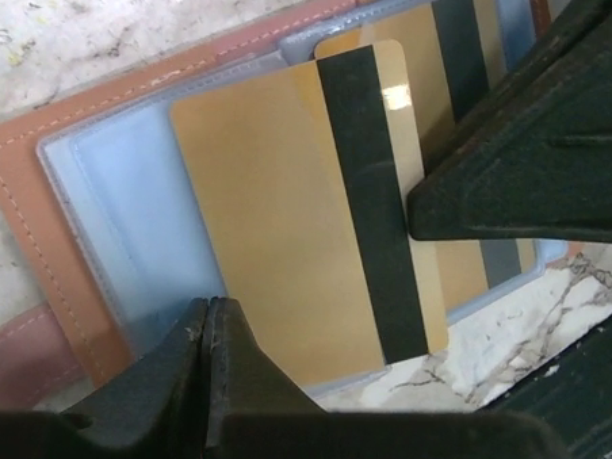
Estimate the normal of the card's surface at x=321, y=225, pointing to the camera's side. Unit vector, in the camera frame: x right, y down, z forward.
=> (0.17, 0.32, -0.93)
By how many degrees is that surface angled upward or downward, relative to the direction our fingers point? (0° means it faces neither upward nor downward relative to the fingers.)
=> 31 degrees up.
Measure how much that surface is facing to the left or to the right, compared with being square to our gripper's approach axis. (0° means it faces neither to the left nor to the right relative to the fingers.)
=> 3 degrees right.
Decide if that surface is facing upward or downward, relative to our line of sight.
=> Down.
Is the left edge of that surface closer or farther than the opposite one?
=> Closer.
